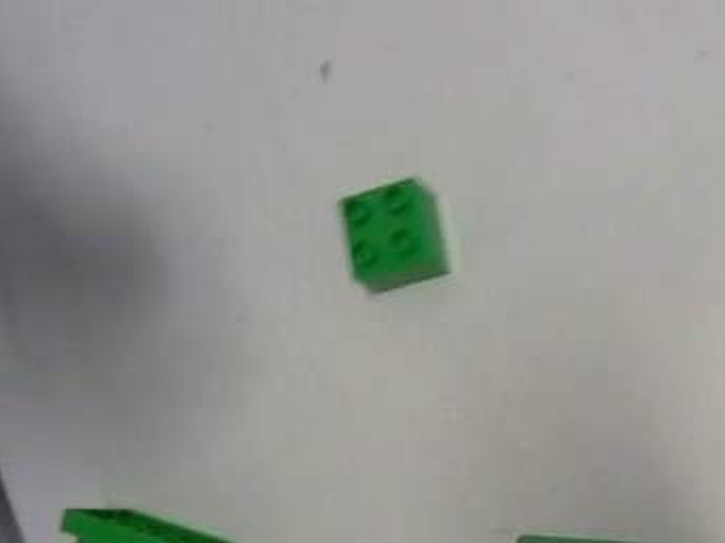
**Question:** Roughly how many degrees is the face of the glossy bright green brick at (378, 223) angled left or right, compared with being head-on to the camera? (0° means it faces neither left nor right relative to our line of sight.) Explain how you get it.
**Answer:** Normal (right, down, forward): [-0.47, -0.24, -0.85]
Result: 28 degrees left.

